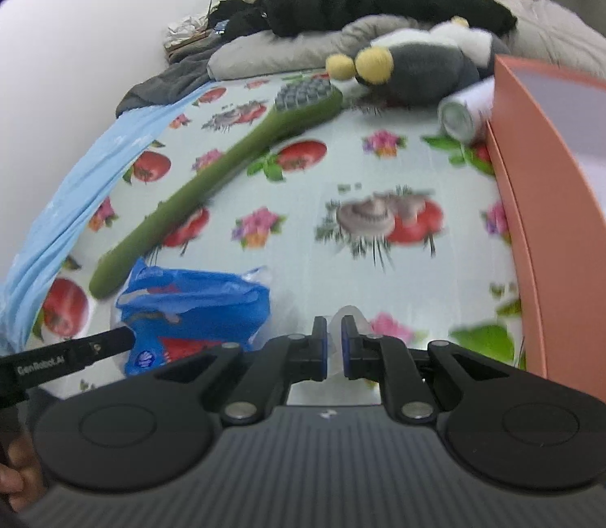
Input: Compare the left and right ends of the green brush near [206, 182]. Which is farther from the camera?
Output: Right.
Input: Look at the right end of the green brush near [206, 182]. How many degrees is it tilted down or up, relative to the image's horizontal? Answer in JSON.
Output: {"direction": "up", "degrees": 40}
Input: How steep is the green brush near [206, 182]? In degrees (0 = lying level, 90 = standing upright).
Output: 0 deg.
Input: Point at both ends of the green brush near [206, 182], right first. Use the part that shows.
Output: [339, 88] and [91, 295]
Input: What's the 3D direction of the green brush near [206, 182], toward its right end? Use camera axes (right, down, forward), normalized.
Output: (0.66, -0.70, 0.30)
